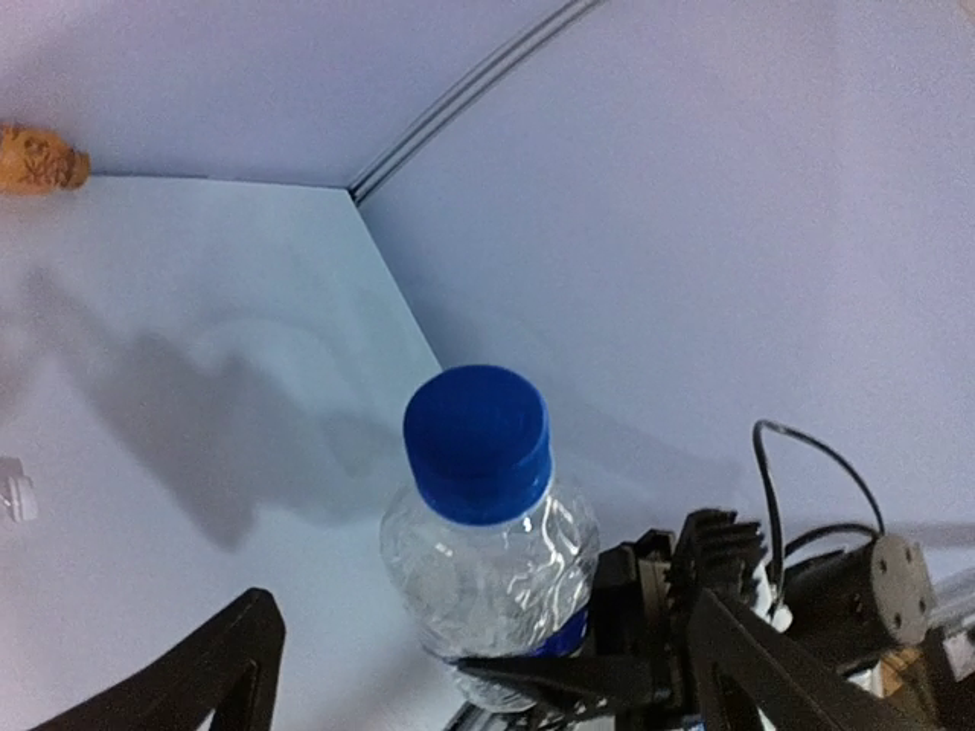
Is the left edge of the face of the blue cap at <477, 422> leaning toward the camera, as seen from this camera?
no
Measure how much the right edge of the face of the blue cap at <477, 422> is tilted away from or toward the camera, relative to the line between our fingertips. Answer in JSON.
{"direction": "toward", "degrees": 6}
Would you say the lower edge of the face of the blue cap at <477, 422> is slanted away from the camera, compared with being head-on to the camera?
no
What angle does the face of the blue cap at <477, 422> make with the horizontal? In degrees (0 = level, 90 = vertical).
54 deg
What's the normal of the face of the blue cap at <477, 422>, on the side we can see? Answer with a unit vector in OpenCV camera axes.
(-0.11, -0.62, -0.78)
